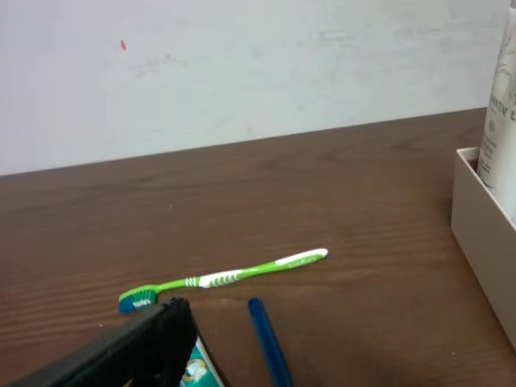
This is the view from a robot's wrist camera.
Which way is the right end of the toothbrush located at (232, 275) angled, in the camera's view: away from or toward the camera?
Toward the camera
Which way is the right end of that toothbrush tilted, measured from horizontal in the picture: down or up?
Up
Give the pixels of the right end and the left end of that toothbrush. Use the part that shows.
(328, 254) and (117, 299)
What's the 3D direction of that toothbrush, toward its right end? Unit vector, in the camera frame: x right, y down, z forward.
(0.98, -0.18, -0.08)
